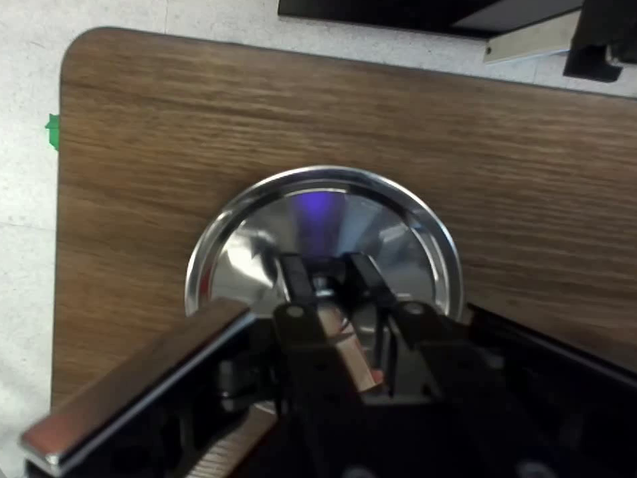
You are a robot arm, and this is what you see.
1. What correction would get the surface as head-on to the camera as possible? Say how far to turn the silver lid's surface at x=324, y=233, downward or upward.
Turn it up by 13 degrees
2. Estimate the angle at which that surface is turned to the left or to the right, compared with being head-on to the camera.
Right by 3 degrees
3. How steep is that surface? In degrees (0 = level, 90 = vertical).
1 degree
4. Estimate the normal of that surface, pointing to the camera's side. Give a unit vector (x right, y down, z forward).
[0.03, 0.24, -0.97]
